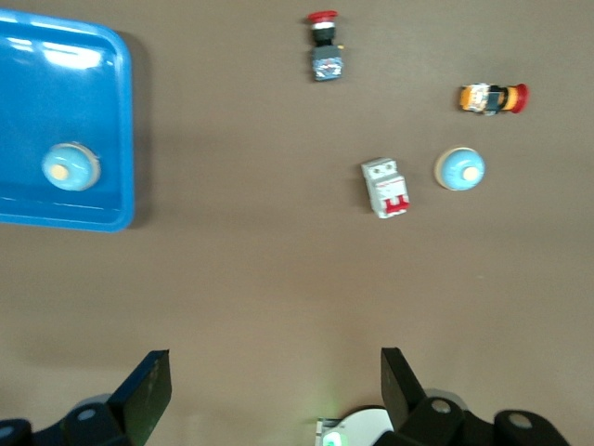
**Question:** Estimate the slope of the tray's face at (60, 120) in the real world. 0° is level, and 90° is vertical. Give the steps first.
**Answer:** Normal (right, down, forward): (0.04, 0.35, -0.94)
Up: (0.05, 0.34, -0.94)
Result: 1°

